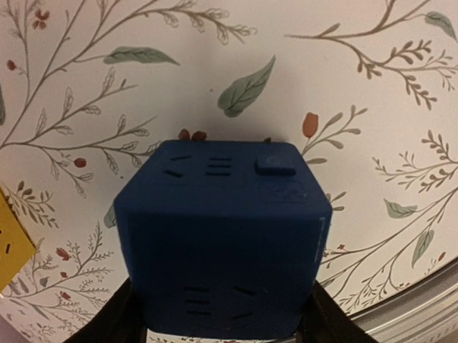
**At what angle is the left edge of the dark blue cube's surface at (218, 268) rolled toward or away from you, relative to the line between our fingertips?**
Away by 3°

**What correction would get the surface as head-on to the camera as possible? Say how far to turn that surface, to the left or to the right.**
Turn it right by 5°

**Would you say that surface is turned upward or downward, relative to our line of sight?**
Down

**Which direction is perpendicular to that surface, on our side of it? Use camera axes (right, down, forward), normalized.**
x=-0.02, y=0.37, z=-0.93

